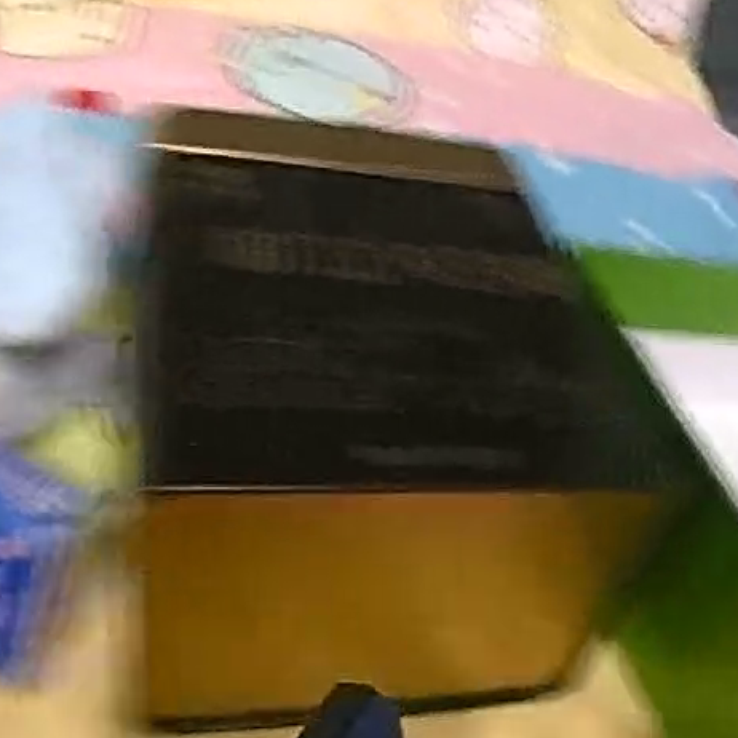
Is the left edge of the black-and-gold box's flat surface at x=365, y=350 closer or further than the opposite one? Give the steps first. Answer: Normal (right, down, forward): x=0.21, y=-0.72, z=-0.66
Result: Closer.
